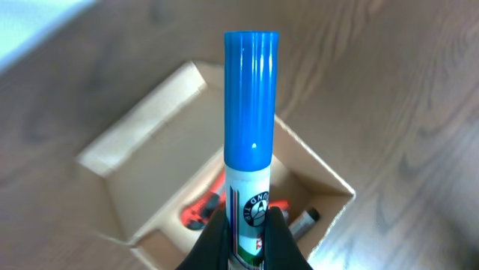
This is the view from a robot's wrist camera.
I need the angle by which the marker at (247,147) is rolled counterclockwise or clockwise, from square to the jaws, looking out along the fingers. 0 degrees
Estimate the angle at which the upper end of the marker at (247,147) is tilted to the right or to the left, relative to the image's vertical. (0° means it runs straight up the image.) 1 degree right
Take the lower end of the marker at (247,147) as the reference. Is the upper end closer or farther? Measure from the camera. closer
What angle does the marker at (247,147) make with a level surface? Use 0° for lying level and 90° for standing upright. 28 degrees
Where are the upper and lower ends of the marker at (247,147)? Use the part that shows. (250,31) and (244,268)
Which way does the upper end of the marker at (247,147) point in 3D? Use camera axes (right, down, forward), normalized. (0.02, -0.96, -0.27)
